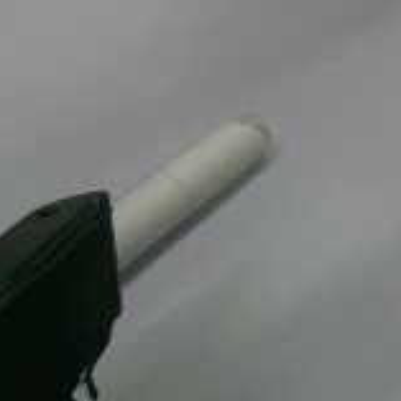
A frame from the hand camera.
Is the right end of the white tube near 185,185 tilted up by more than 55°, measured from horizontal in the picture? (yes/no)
no
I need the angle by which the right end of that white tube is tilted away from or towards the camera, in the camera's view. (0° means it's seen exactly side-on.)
away by 17°
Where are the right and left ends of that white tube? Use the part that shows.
264,125 and 100,248
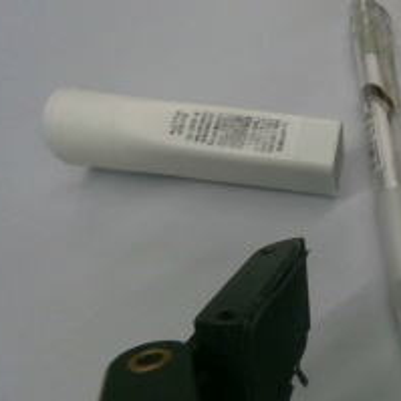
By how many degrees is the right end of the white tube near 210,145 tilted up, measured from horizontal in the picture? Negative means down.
-6
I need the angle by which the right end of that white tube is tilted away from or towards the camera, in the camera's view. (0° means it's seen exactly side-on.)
towards by 23°
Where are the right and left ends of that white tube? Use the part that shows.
342,160 and 43,126
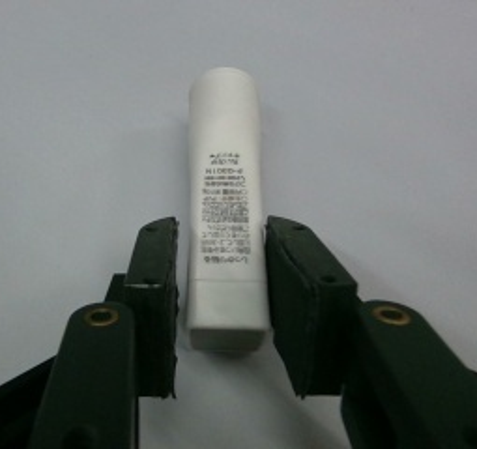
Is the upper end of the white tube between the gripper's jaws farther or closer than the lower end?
farther
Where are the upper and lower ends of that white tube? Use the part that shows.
218,68 and 232,350
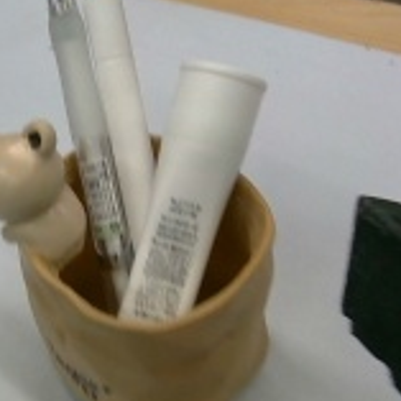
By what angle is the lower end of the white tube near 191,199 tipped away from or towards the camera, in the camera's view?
away by 2°
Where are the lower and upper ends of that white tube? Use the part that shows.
154,327 and 227,68
